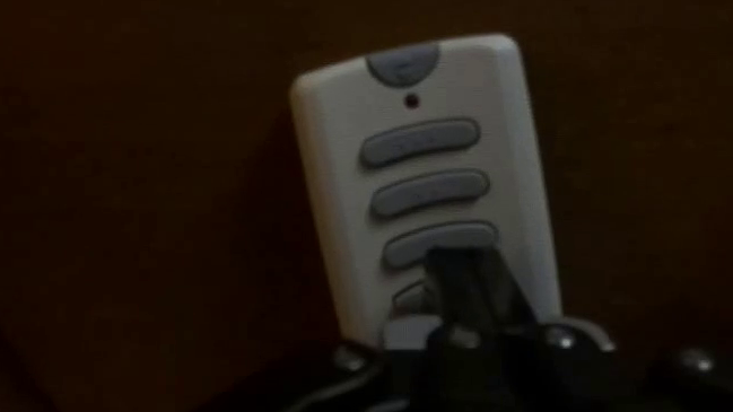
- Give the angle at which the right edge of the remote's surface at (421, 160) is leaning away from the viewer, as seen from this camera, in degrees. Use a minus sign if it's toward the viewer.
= 8
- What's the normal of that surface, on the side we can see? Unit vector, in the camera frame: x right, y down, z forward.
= x=0.07, y=0.04, z=-1.00
